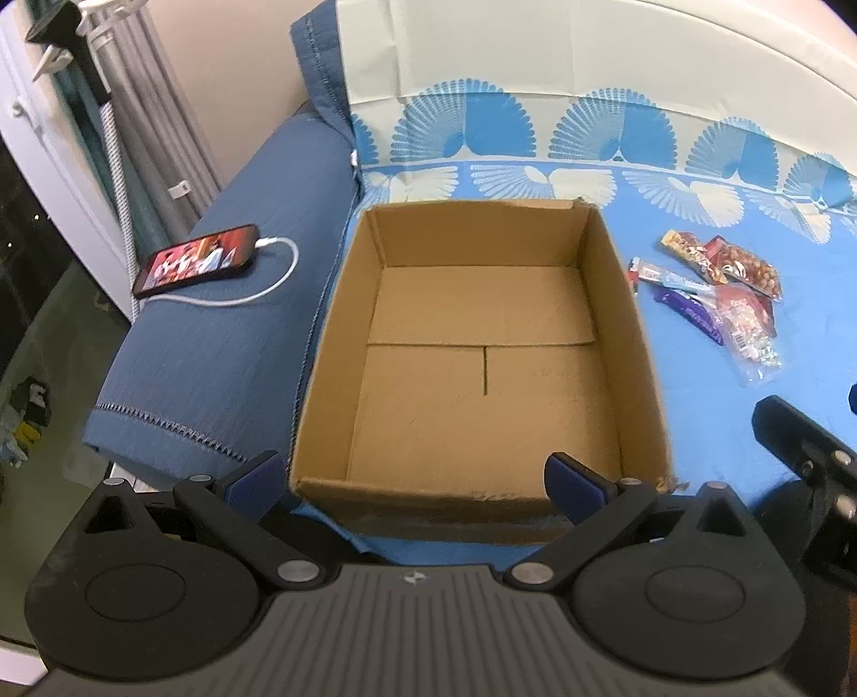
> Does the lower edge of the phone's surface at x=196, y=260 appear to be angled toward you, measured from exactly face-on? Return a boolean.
true
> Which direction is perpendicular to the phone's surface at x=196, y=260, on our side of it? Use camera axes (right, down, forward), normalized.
(-0.04, -0.59, -0.81)
